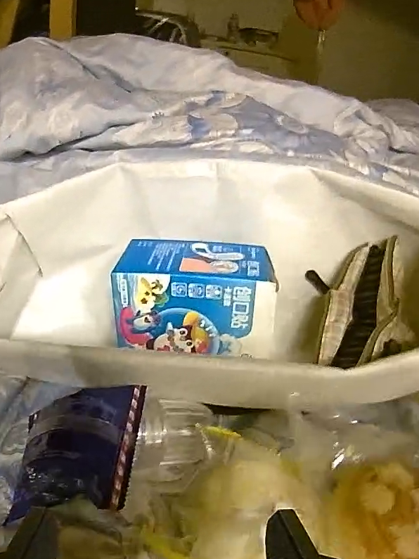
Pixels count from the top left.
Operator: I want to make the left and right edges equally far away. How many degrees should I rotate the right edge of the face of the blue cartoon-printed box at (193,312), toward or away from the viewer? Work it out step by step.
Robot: Normal (right, down, forward): (-0.08, 0.41, -0.91)
Result: Turn it away from the viewer by 7°.
